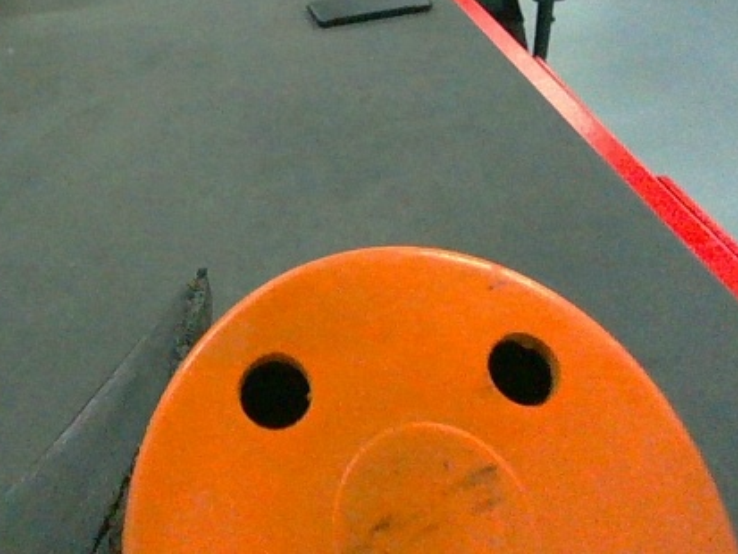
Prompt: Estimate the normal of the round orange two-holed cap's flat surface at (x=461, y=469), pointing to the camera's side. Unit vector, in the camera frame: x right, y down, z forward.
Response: [0.03, -0.32, -0.95]

